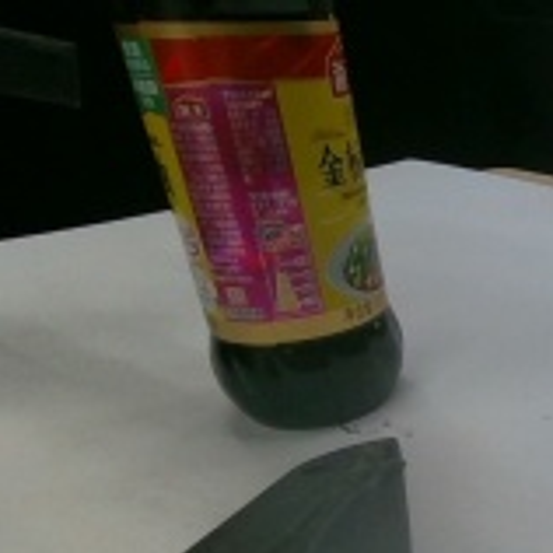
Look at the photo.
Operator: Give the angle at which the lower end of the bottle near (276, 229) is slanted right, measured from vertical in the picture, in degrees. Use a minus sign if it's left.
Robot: 14
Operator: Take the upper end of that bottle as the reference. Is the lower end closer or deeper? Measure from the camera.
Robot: Deeper
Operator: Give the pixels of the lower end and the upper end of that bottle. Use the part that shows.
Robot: (325, 426) and (220, 0)
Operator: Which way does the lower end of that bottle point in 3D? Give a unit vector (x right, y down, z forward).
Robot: (0.18, 0.96, 0.23)
